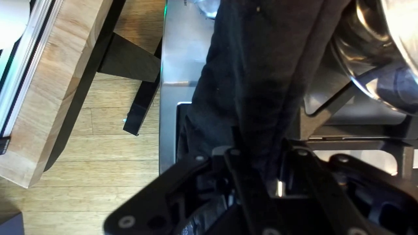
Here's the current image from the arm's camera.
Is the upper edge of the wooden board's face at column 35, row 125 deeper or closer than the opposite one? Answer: closer
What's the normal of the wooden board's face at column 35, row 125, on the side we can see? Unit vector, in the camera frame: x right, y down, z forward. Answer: (-0.03, 0.09, -0.99)
